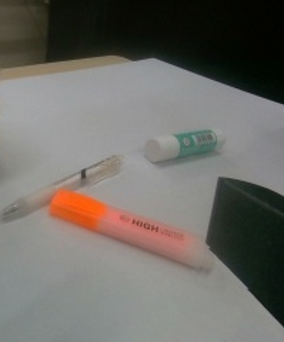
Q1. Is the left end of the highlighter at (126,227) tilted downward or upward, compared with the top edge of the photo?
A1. Up.

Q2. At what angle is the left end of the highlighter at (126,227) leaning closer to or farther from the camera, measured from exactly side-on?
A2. 1 deg closer.

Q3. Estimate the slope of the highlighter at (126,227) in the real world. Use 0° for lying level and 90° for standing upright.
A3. 2 deg.

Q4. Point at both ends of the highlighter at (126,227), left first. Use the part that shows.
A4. (51,200) and (214,257)

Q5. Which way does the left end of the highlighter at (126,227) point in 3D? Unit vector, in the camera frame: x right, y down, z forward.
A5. [-0.95, -0.30, -0.01]

